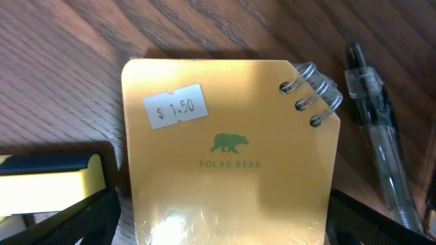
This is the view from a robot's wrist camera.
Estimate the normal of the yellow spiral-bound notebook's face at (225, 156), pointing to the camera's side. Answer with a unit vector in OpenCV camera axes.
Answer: [0.00, 0.19, -0.98]
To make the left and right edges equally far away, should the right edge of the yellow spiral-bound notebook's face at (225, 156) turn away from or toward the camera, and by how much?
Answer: turn it toward the camera by 2 deg
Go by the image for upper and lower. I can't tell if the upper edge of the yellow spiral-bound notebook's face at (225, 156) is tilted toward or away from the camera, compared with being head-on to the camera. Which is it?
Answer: toward the camera
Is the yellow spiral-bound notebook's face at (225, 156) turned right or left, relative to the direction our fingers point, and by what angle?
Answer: right by 1 deg
